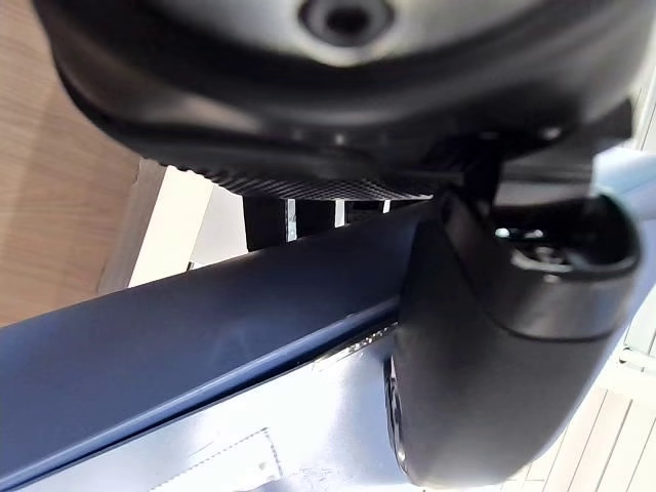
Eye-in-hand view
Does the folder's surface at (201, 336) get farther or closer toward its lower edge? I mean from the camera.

closer

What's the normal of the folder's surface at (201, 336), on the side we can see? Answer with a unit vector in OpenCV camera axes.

(-0.03, -0.59, -0.80)

